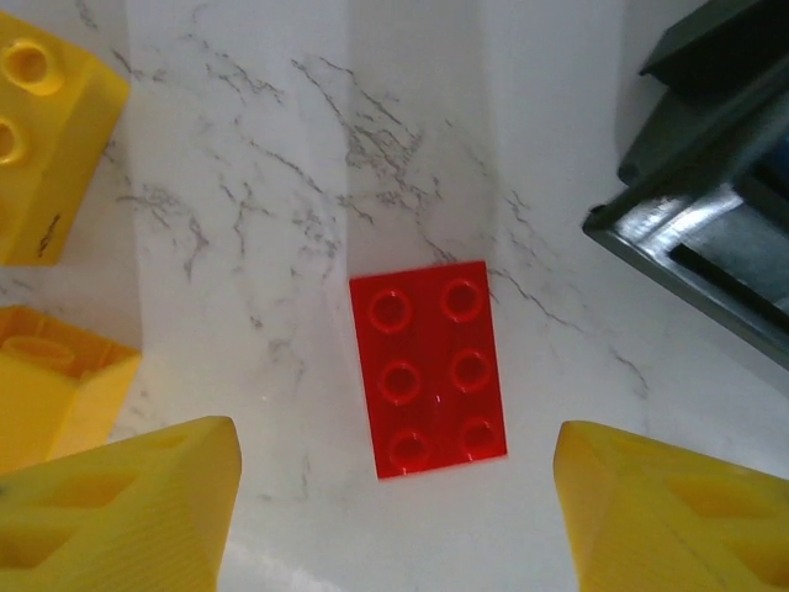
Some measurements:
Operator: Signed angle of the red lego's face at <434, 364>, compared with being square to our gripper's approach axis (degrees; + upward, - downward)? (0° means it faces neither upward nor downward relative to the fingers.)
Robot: 25
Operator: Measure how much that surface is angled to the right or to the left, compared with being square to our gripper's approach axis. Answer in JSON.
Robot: {"direction": "right", "degrees": 8}
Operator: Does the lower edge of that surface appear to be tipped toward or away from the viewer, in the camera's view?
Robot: Away
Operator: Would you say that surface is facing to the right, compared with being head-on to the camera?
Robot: Yes
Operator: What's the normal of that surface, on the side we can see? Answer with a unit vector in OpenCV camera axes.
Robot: [0.11, 0.08, -0.99]
